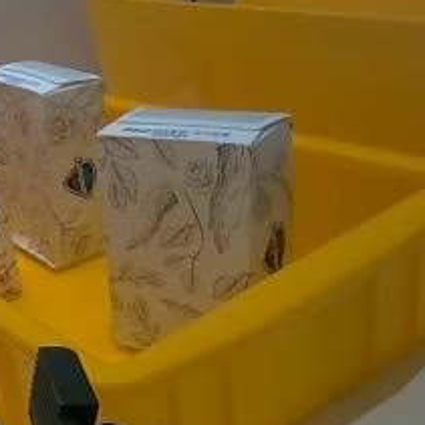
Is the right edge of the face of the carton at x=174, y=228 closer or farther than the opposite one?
Closer.
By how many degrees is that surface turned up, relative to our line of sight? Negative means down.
-26
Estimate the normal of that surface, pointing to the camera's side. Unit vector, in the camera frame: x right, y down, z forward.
(-0.40, 0.38, -0.83)
